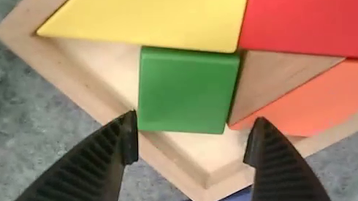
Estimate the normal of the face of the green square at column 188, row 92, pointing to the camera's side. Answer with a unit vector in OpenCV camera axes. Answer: [0.03, 0.57, -0.82]
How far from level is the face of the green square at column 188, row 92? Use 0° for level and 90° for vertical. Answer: 5 deg
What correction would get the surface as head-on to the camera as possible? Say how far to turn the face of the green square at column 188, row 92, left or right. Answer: turn it left by 4 deg
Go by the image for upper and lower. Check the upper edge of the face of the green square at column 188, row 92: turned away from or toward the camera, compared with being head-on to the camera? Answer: toward
